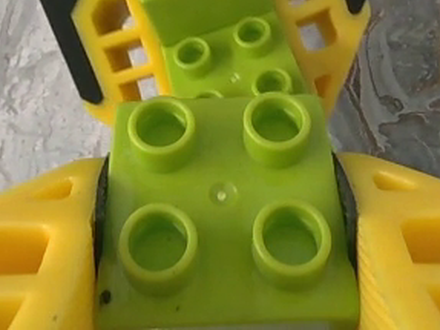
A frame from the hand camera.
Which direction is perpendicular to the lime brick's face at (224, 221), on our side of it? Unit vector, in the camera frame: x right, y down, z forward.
(-0.06, -0.45, -0.89)
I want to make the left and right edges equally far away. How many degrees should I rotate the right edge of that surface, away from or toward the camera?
turn it 4° away from the camera
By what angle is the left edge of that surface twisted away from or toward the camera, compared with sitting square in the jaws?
3° away
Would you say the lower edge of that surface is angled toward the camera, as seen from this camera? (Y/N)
Y
